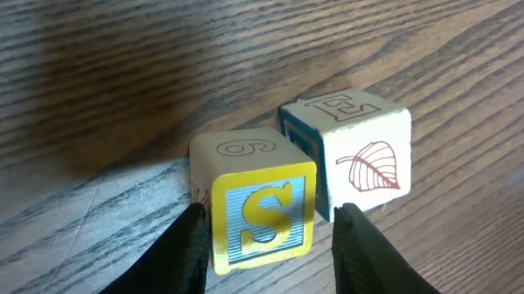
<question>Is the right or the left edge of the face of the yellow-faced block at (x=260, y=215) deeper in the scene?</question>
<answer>Right</answer>
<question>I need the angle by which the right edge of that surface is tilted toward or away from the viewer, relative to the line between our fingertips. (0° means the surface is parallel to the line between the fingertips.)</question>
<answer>Away by 17 degrees</answer>
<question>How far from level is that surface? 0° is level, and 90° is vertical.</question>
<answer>6 degrees</answer>
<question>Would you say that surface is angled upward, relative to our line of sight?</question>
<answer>No</answer>
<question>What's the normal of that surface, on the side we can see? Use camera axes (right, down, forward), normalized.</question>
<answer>[0.28, 0.30, -0.91]</answer>
